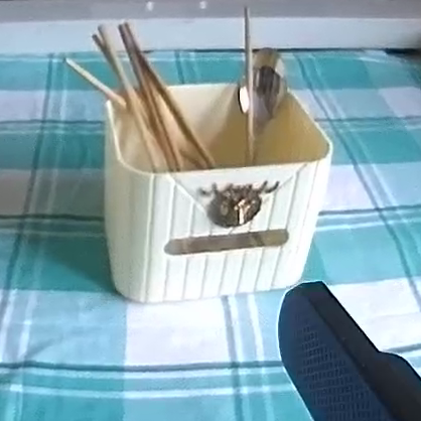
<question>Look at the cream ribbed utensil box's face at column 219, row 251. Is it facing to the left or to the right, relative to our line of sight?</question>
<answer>To the right</answer>
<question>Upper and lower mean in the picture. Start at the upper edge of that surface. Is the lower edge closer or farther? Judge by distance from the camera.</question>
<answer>Farther</answer>
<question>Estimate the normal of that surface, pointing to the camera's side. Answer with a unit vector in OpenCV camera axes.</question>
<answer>x=0.23, y=0.62, z=-0.75</answer>
